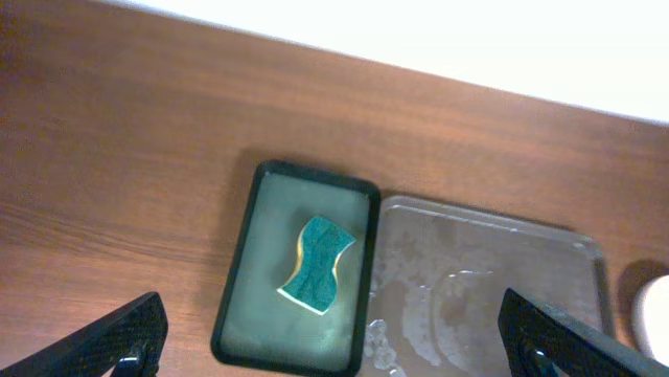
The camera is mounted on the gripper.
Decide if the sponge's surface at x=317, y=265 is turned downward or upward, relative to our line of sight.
Up.
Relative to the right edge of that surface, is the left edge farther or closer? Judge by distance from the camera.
Closer.
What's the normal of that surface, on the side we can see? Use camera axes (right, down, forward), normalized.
x=0.19, y=-0.35, z=-0.91
